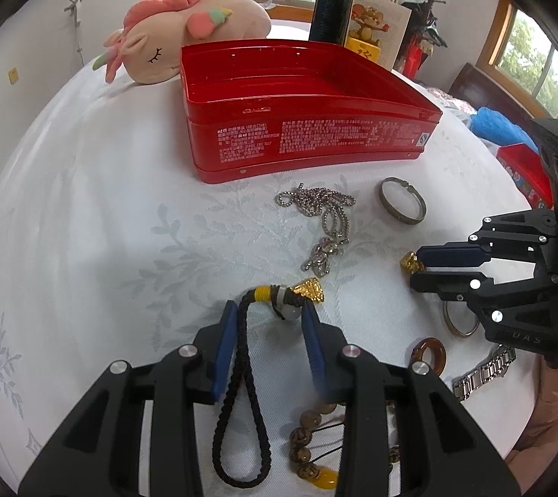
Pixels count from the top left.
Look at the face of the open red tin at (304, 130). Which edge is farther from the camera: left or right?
The right edge
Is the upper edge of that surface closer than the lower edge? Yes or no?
Yes
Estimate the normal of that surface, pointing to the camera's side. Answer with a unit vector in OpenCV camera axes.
[0.34, 0.83, -0.44]
